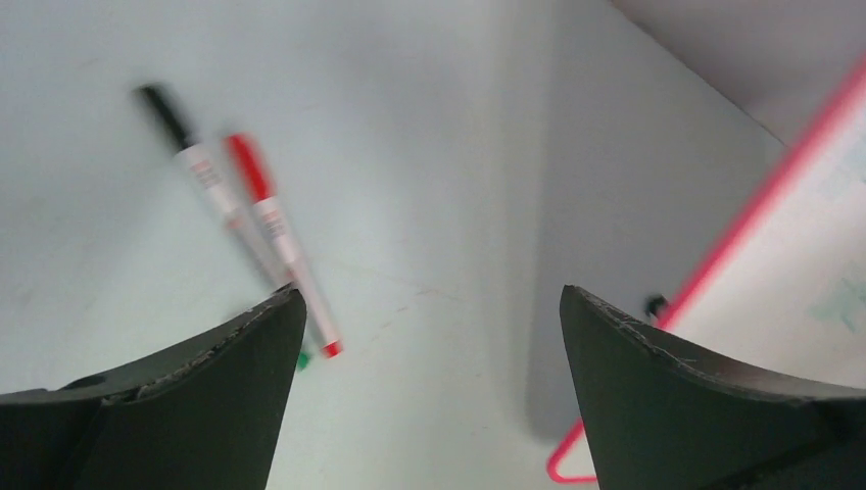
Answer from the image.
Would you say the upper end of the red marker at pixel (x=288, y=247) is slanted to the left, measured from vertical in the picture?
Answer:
Yep
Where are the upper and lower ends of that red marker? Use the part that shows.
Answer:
(x=233, y=134) and (x=339, y=352)
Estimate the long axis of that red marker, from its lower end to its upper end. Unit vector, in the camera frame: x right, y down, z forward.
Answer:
x=-0.43, y=-0.90, z=-0.01
